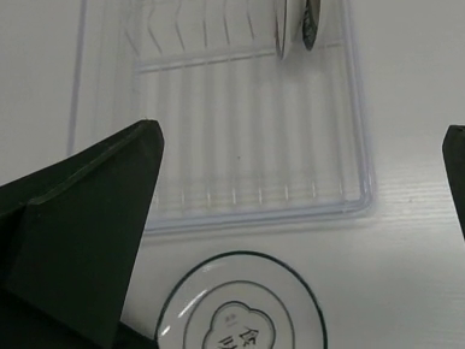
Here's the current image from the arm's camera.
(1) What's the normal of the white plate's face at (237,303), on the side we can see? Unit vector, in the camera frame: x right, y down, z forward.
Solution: (-0.31, -0.13, -0.94)
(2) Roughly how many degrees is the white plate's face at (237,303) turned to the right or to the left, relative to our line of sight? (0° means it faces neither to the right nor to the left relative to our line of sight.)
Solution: to the left by 17°
